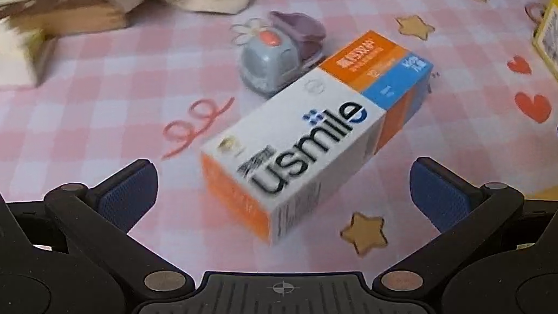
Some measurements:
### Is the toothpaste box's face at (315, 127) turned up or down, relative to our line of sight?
up

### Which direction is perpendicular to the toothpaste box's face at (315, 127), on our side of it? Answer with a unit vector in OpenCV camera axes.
[0.01, -0.57, -0.82]

